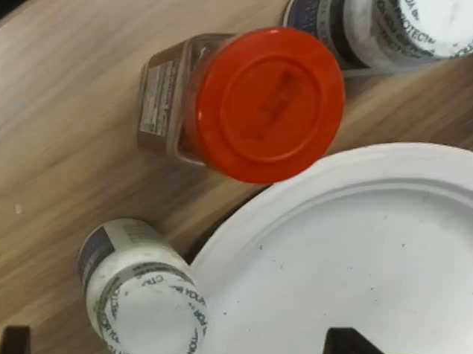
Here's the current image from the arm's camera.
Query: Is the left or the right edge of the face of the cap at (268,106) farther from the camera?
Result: right
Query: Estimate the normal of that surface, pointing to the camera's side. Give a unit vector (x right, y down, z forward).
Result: x=0.29, y=0.14, z=-0.95
